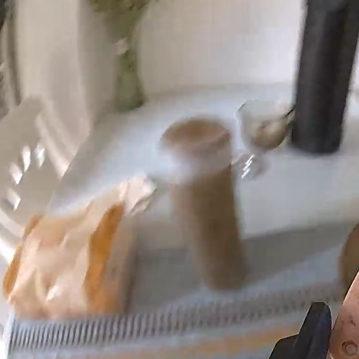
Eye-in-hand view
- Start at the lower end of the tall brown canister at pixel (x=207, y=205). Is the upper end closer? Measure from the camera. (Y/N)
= Y
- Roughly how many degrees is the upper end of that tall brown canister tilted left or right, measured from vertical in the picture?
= 11° left
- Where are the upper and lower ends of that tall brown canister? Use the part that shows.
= (x=193, y=118) and (x=229, y=291)
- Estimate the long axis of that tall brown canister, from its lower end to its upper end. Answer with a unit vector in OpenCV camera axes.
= [-0.21, -0.82, -0.53]
